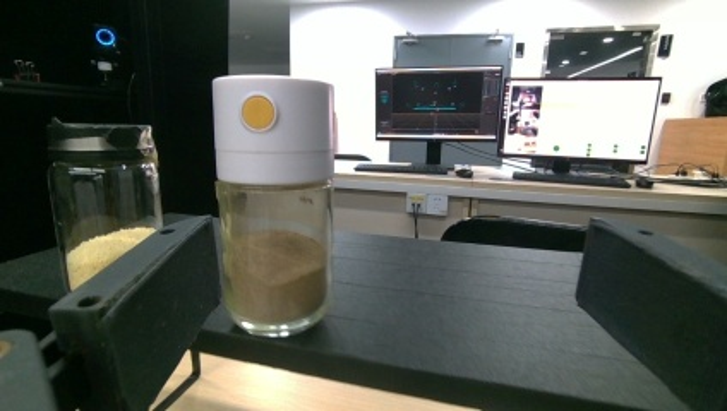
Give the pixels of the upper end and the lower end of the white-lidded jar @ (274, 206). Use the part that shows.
(269, 75) and (279, 336)
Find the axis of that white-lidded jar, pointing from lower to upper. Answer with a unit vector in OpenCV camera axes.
[0.02, -0.97, -0.25]
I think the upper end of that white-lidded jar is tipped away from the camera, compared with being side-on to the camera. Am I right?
No
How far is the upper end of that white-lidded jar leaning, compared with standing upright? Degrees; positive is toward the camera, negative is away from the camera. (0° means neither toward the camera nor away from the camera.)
0
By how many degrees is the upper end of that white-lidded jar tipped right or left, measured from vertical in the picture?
Left by 2°
